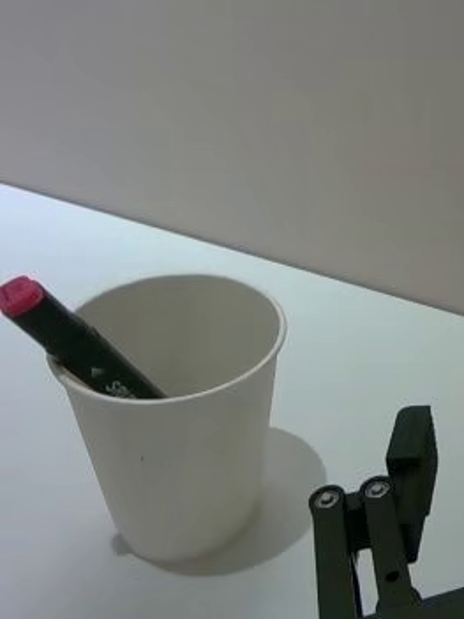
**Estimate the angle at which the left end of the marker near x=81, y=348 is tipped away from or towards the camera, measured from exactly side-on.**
towards by 34°

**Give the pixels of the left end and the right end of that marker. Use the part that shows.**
x=6, y=282 and x=150, y=409

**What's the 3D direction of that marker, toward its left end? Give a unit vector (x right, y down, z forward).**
(-0.48, -0.63, -0.61)

